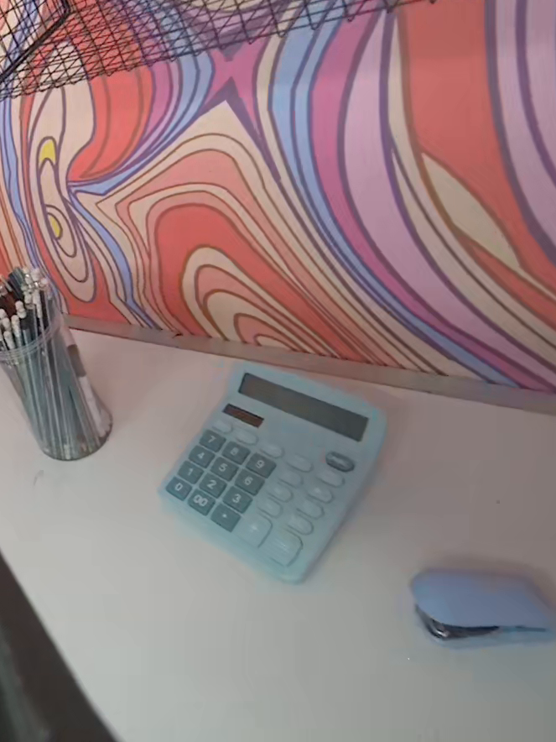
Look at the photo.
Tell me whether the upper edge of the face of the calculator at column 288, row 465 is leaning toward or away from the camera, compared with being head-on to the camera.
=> Away from the camera.
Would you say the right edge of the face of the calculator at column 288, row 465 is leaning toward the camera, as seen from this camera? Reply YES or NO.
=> YES
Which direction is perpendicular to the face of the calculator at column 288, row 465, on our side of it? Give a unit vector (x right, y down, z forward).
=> x=-0.24, y=-0.57, z=-0.78
